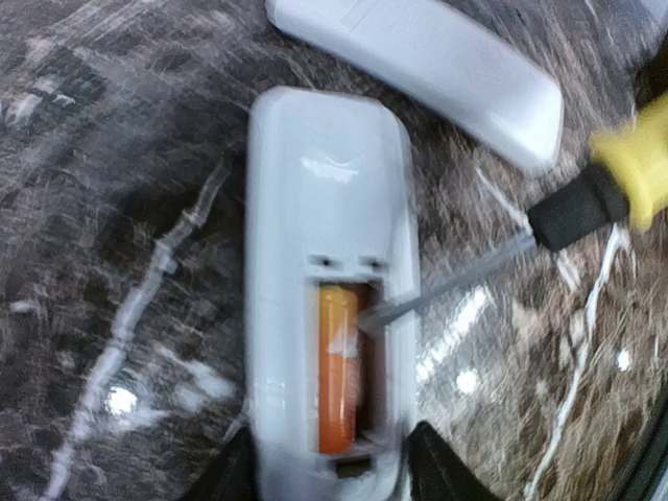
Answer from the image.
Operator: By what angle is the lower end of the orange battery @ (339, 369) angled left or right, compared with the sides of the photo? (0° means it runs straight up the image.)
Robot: 1 degree left.
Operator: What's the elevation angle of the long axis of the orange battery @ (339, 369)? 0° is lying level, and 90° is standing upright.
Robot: 4 degrees.
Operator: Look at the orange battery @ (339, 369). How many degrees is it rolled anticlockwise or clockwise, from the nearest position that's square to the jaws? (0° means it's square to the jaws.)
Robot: 2 degrees clockwise.
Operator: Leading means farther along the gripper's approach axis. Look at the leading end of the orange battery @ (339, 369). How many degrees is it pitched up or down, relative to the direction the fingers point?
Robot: 51 degrees up.
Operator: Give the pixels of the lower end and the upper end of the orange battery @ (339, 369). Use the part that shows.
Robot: (337, 453) and (340, 285)
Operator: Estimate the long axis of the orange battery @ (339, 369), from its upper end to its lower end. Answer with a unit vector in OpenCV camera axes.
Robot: (-0.01, 0.96, -0.26)
